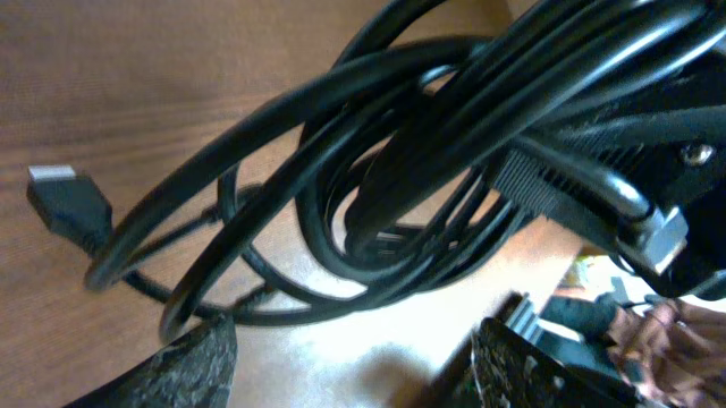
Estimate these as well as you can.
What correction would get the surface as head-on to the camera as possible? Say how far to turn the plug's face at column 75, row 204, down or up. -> Turn it down by 43°.
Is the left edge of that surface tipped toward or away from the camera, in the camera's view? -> Toward.
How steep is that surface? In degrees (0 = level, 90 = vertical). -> 33°.
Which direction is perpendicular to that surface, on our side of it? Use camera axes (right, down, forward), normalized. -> [0.60, -0.67, -0.44]
